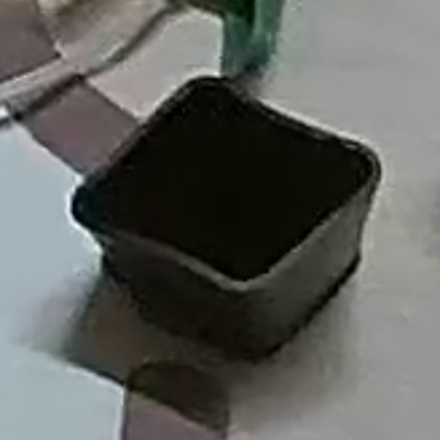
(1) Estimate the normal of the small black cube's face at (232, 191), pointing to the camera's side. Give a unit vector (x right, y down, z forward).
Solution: [-0.02, -0.33, -0.94]
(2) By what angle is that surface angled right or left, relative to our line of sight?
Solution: 1° left.
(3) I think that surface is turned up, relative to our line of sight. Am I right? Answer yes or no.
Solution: Yes.
